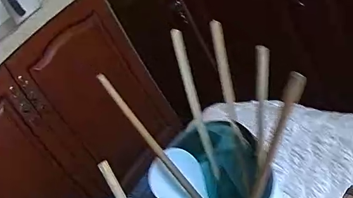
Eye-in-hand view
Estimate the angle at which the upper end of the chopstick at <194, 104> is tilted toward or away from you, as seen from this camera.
11 degrees toward.
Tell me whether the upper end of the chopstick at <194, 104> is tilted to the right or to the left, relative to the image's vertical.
Left.
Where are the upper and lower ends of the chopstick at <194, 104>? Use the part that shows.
<174, 28> and <218, 179>
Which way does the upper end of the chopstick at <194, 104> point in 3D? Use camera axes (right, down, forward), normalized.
[-0.29, -0.94, -0.17]
